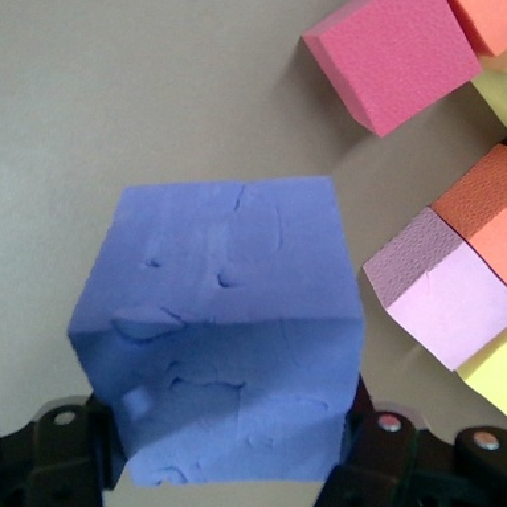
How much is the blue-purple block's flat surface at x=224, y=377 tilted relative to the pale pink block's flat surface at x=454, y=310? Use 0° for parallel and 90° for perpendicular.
13°.
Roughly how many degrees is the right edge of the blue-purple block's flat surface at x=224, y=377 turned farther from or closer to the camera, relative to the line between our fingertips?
0°.
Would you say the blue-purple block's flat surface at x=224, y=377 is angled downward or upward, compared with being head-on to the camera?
Down.
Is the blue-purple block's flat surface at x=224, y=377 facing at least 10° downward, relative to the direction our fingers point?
Yes.
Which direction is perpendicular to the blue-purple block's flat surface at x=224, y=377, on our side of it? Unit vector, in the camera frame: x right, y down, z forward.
(-0.02, 0.60, -0.80)
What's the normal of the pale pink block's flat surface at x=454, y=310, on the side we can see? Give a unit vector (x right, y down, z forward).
(0.02, 0.42, -0.91)
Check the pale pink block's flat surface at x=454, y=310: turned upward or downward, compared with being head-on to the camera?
Down.
